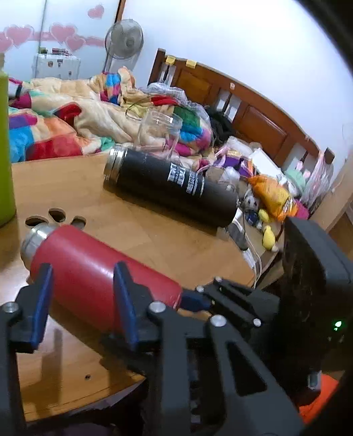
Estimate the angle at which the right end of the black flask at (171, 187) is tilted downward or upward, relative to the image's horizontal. down by 24°
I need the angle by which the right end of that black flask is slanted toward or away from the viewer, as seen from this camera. away by 14°
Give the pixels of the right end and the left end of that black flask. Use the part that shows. (233, 218) and (106, 161)
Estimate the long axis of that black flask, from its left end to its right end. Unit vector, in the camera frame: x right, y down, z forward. [0.88, 0.37, 0.29]
